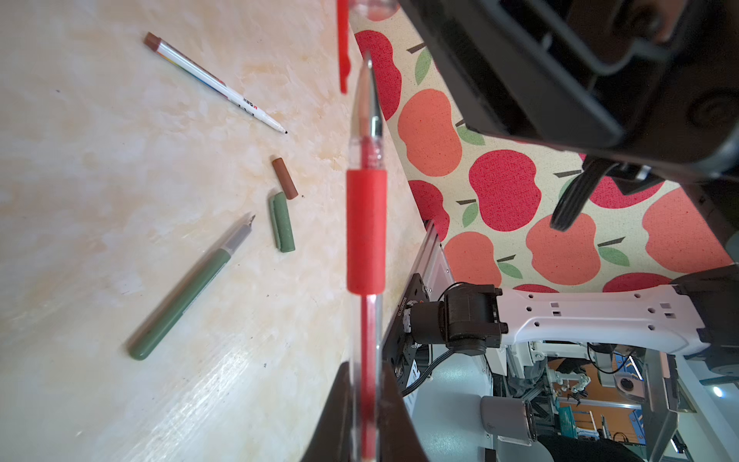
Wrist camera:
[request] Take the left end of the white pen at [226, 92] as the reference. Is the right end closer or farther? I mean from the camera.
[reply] farther
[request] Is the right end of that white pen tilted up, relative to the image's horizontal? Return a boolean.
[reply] false
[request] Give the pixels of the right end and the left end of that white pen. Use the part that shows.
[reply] [286, 133] and [146, 36]
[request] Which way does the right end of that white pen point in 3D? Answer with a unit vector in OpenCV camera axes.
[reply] (0.53, 0.23, 0.82)
